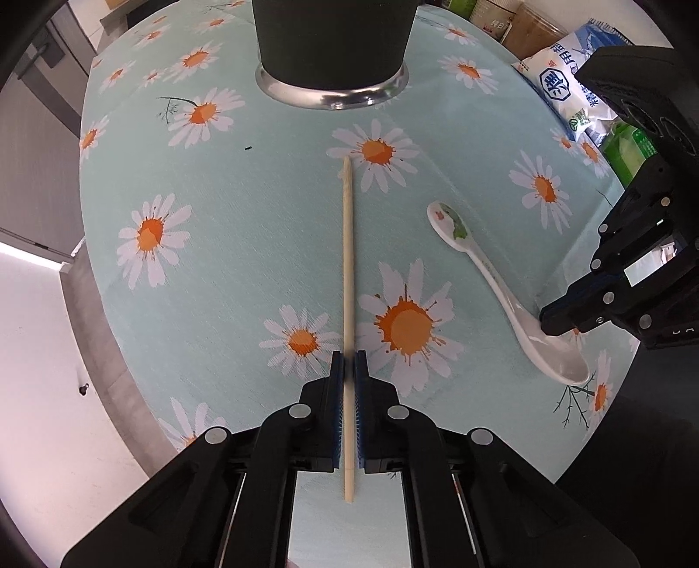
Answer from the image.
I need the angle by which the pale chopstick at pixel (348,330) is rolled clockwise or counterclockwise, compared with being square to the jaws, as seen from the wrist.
Counterclockwise by 1°
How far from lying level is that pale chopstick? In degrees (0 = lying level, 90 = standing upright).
0°
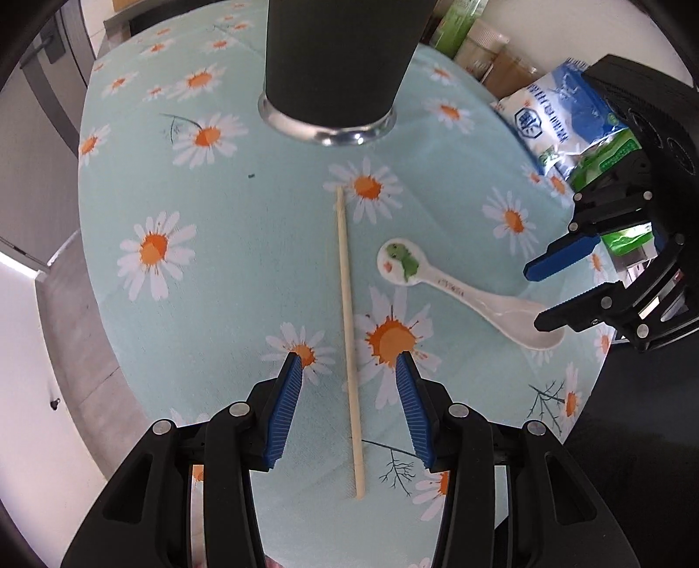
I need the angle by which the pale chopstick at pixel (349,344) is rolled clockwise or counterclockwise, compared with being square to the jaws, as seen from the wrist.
Counterclockwise by 5°
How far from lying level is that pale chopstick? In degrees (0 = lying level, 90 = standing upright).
0°
